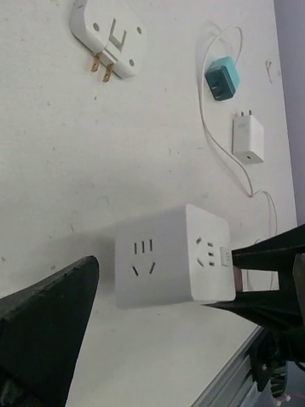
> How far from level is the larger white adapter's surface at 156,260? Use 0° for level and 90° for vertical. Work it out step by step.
Normal (right, down, forward): x=-0.58, y=-0.24, z=-0.77
Up: x=0.77, y=-0.07, z=-0.63
Result: 87 degrees
